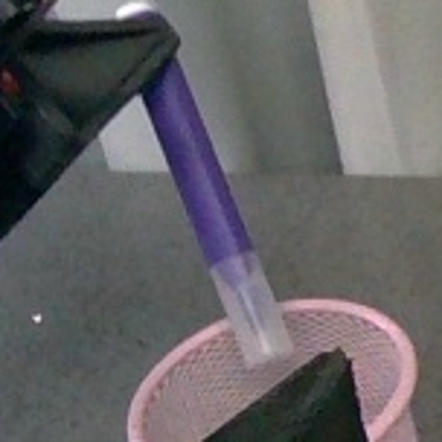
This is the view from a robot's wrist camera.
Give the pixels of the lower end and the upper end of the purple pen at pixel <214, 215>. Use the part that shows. <271, 362> and <156, 66>
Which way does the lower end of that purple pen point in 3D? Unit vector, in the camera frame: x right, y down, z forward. (0.33, 0.90, 0.28)
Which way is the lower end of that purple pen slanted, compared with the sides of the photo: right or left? Right.
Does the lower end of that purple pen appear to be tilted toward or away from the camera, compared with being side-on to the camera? Away from the camera.
